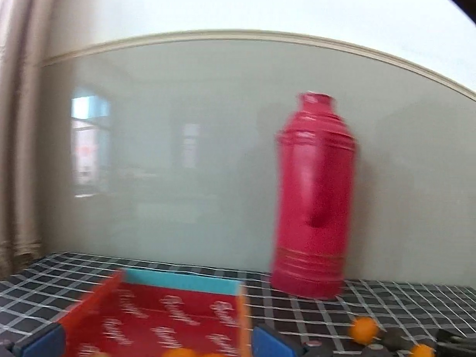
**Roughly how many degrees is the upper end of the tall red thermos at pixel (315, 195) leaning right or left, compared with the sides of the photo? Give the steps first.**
Ends: upper (313, 92); lower (304, 297)
Result: 2° right.

